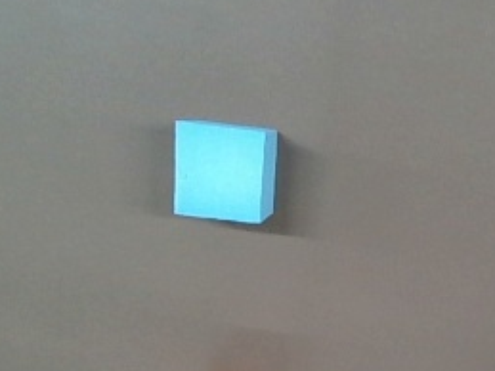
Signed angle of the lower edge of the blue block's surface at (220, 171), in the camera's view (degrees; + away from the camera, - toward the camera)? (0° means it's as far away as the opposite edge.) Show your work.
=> Normal (right, down, forward): (-0.15, 0.08, -0.99)
Result: 4
